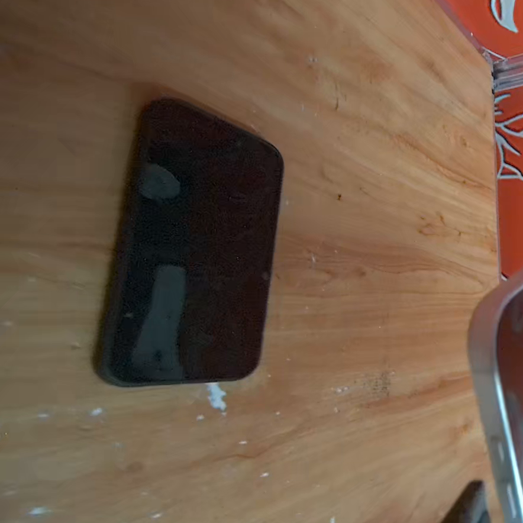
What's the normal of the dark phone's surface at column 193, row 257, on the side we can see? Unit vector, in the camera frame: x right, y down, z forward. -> x=0.55, y=-0.10, z=-0.83
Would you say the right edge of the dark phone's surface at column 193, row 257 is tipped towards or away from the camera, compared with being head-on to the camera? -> away
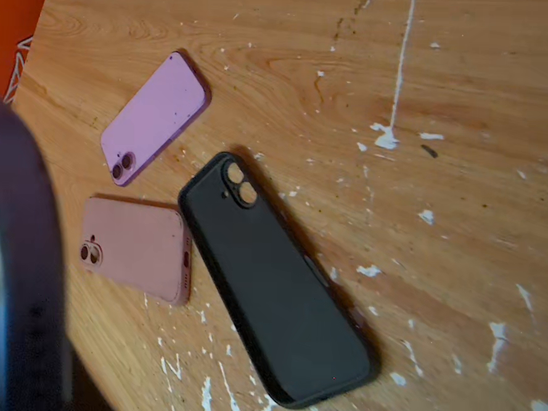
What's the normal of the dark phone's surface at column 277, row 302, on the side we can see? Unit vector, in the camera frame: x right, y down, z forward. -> x=-0.60, y=-0.11, z=-0.79
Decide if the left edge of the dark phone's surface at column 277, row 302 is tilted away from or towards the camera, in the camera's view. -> away
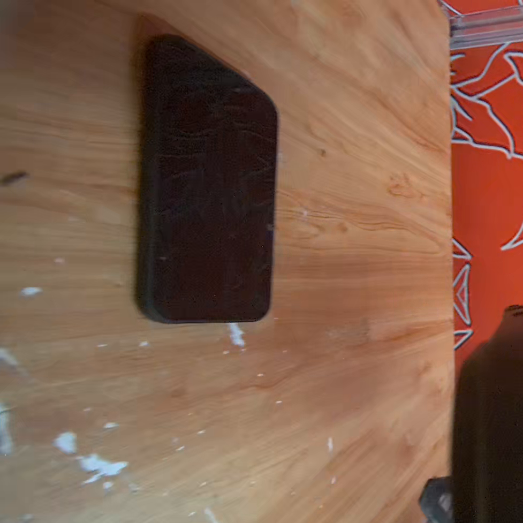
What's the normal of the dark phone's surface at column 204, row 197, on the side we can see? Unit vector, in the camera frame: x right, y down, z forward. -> x=0.66, y=-0.03, z=-0.75
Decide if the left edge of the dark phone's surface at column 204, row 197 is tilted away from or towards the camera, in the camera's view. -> towards
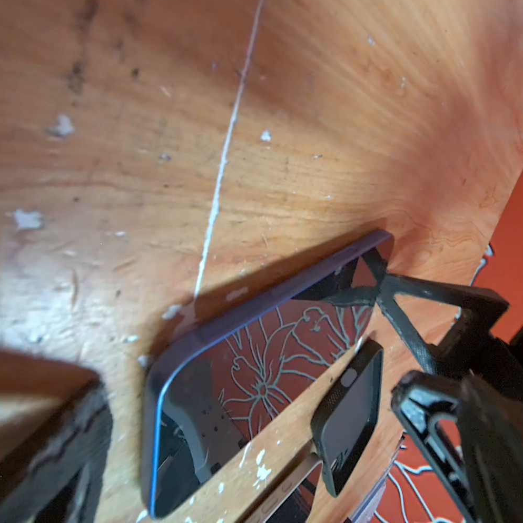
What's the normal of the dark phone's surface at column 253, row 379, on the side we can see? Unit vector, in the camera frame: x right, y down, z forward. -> x=0.70, y=0.43, z=-0.57
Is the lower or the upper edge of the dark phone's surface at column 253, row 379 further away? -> lower
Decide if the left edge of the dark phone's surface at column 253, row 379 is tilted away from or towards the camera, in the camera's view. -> towards
